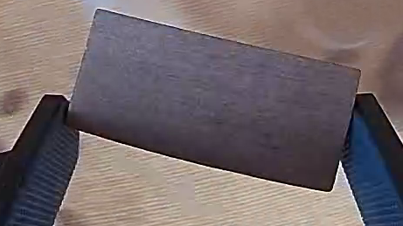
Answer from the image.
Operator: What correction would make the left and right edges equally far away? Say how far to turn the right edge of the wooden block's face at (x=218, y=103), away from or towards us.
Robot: turn it 2° away from us
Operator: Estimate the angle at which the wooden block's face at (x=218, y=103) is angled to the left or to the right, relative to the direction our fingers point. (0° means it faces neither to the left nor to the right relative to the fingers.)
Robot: 3° left
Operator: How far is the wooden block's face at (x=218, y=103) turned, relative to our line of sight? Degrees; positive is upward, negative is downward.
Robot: -1
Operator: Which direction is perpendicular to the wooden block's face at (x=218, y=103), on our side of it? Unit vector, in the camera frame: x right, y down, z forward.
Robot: x=-0.07, y=0.03, z=-1.00
